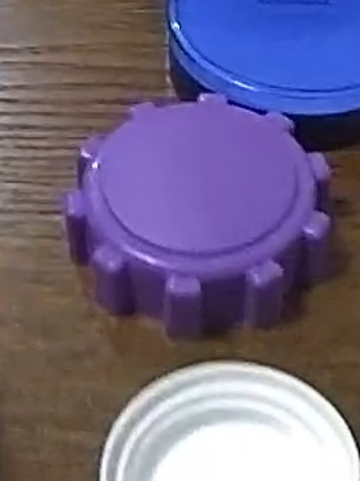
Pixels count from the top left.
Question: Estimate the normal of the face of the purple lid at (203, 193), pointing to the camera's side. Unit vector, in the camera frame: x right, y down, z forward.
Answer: (0.00, -0.59, -0.80)

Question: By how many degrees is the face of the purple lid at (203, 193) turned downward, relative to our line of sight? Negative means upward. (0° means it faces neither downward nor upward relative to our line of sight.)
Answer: -39

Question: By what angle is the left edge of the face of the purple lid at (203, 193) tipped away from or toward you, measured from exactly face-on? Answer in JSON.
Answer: {"direction": "toward", "degrees": 1}

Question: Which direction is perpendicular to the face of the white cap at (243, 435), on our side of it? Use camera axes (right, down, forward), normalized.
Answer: (-0.02, -0.60, -0.80)

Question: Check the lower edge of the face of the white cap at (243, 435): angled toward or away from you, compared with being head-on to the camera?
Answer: Toward

